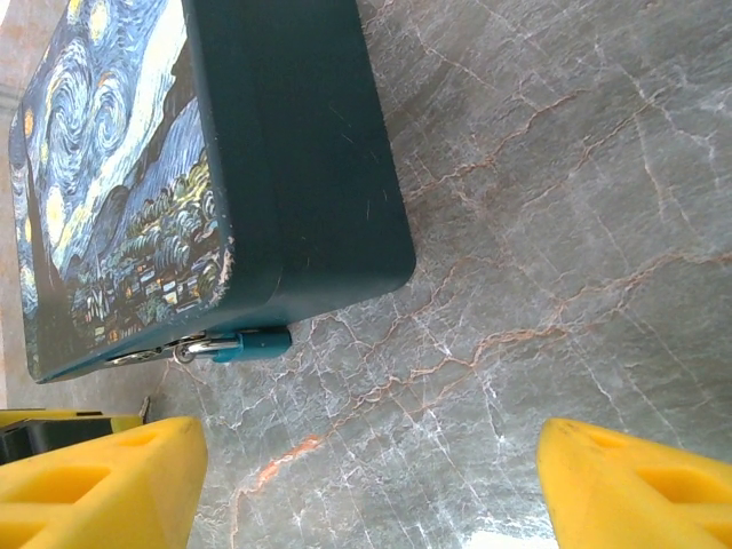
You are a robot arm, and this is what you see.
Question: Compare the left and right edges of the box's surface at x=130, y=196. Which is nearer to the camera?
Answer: the right edge

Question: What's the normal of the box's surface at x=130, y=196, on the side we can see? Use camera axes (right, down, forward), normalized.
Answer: (-0.65, 0.02, -0.76)

